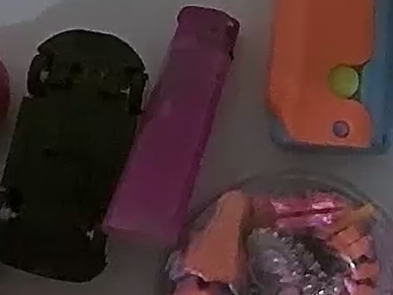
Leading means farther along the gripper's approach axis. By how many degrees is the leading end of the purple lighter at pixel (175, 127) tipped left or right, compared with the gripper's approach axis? right by 17 degrees
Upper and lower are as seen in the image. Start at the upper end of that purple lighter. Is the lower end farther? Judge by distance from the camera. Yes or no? no
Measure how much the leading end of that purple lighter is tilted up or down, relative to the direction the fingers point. up by 21 degrees
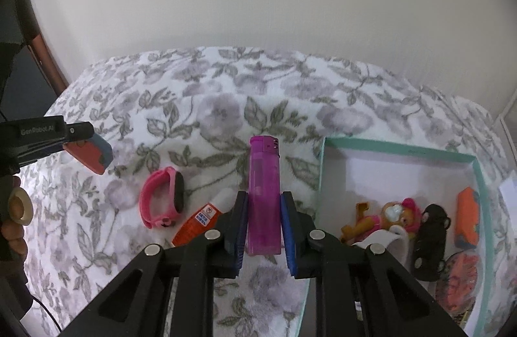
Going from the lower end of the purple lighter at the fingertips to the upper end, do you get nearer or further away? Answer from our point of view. further away
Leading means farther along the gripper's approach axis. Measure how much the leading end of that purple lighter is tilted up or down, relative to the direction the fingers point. up by 50 degrees
